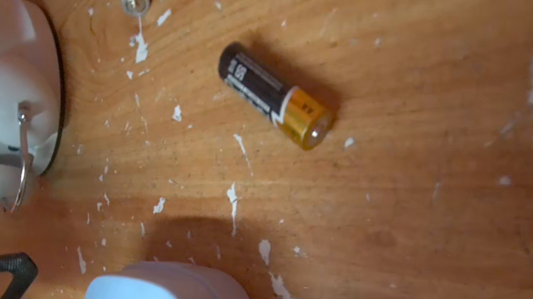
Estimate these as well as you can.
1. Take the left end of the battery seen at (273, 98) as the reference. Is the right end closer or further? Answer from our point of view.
closer
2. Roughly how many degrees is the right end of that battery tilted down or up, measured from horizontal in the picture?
38 deg down
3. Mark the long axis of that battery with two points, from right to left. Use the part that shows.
(323, 137) and (220, 56)
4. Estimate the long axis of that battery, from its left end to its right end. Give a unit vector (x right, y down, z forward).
[0.67, 0.52, -0.53]
